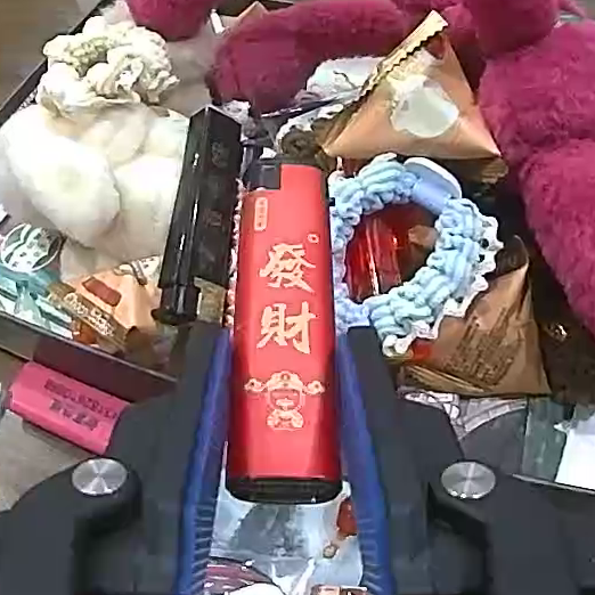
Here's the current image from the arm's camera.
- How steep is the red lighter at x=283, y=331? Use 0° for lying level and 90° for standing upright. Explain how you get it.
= Ends: upper x=278, y=160; lower x=288, y=502
Axis, lower to upper (right, down, forward): x=-0.04, y=-0.87, z=0.50
Up: x=-0.06, y=-0.53, z=-0.84
Result: 3 degrees
